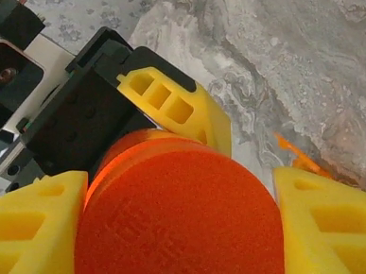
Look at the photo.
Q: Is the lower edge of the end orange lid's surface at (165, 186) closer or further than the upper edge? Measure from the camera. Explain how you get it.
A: Normal (right, down, forward): x=0.13, y=0.10, z=-0.99
Result: further
